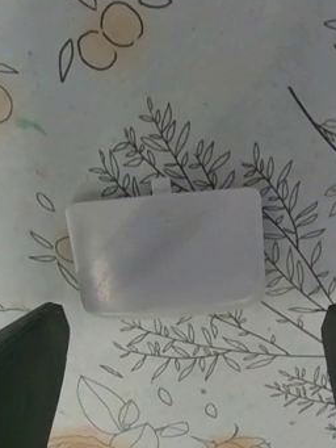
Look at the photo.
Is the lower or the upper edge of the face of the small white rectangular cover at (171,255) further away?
the lower edge
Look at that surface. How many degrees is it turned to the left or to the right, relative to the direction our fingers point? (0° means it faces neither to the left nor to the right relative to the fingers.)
to the right by 4 degrees
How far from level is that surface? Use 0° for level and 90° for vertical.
3 degrees
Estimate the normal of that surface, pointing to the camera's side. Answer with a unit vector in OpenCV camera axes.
[0.01, 0.42, -0.91]
